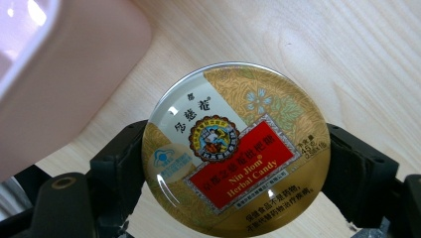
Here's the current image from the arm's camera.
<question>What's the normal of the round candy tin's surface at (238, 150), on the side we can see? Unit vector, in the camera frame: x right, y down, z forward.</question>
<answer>x=-0.02, y=0.24, z=-0.97</answer>
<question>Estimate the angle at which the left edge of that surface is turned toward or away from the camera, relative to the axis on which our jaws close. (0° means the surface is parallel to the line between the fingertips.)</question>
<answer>away from the camera by 1°</answer>
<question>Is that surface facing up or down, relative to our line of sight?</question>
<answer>down</answer>
